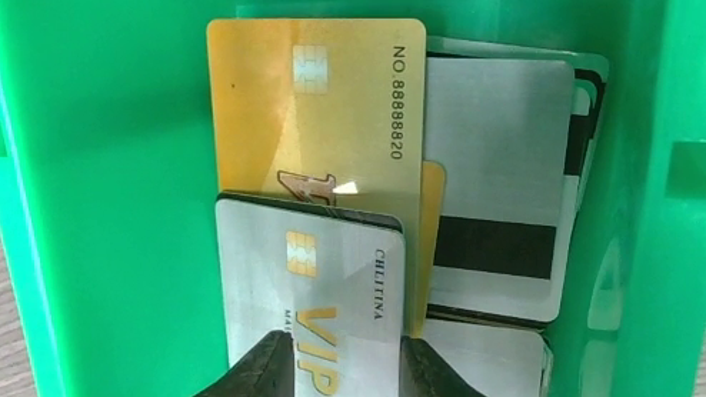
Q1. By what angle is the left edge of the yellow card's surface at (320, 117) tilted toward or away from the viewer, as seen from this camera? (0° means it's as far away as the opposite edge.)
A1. away by 23 deg

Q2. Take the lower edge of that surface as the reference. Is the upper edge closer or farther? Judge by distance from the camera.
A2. closer

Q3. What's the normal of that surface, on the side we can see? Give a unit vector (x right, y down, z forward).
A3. (-0.35, 0.27, -0.90)

